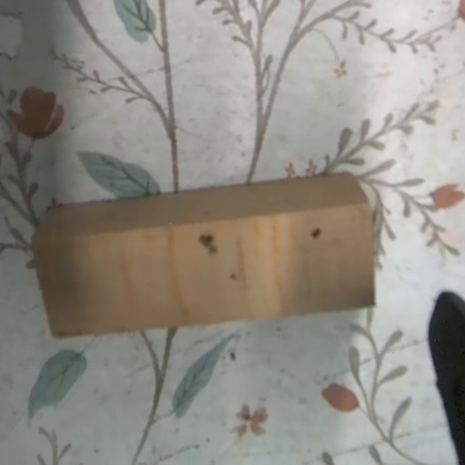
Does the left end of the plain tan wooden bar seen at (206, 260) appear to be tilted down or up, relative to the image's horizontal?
Down

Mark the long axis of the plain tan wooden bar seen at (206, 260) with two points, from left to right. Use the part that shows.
(32, 284) and (376, 236)

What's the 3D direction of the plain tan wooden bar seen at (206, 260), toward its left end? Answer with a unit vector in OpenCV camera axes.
[-0.99, 0.14, 0.05]

